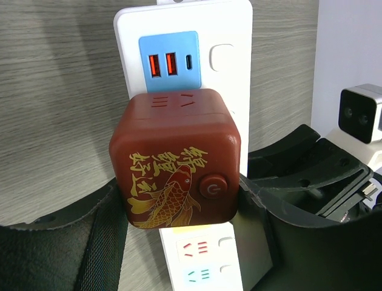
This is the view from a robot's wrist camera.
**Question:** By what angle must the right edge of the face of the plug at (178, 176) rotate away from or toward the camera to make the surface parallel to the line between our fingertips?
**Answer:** turn it toward the camera by 3 deg

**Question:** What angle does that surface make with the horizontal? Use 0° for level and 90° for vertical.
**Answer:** 40 deg

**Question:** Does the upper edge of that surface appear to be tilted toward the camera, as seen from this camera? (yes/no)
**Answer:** yes

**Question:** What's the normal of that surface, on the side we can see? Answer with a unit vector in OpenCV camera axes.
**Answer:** (0.08, 0.42, -0.90)

